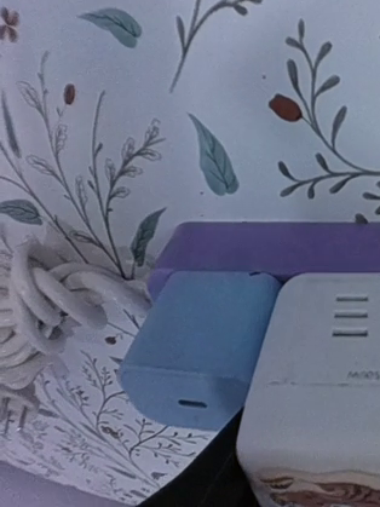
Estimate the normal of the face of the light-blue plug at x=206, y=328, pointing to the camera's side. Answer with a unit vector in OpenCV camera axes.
x=-0.25, y=-0.80, z=-0.54

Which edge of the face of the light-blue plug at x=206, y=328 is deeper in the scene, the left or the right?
the left edge

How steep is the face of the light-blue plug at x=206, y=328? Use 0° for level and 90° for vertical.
89°

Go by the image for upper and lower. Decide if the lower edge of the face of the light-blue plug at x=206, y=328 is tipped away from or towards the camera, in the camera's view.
towards the camera

